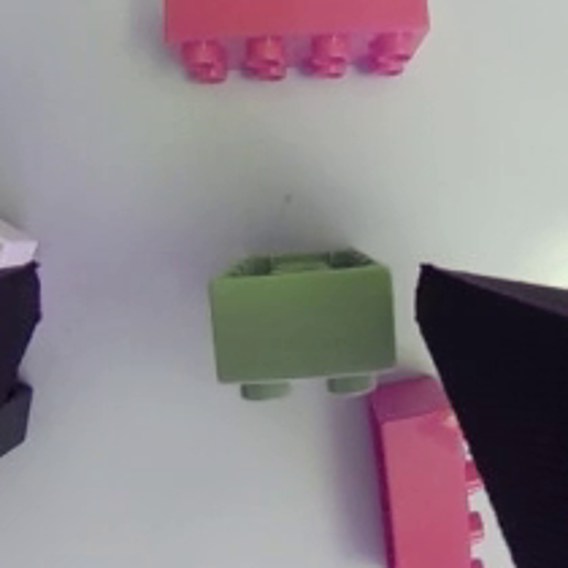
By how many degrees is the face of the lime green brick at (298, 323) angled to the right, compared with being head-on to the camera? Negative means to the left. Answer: 0
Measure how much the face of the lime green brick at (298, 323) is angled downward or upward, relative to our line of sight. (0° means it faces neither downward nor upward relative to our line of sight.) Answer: 8 deg downward.
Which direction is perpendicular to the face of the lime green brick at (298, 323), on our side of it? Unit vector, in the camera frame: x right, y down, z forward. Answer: [-0.02, 0.07, -1.00]
